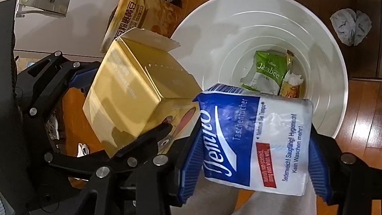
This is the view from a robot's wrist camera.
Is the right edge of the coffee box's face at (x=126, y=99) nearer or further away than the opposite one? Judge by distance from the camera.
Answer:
Nearer
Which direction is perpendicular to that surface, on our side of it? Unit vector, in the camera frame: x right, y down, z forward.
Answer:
[-0.45, 0.02, -0.89]
